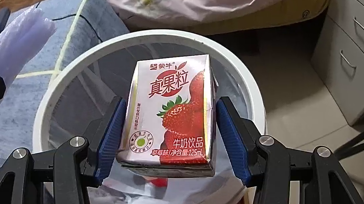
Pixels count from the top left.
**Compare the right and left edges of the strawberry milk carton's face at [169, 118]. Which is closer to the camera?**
The right edge

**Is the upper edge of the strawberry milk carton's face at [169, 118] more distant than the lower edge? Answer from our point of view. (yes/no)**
Yes

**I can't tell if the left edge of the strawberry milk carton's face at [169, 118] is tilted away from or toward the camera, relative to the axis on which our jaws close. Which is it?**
Away from the camera

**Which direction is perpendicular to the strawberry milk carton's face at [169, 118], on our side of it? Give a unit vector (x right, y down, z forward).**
(-0.19, -0.50, -0.84)

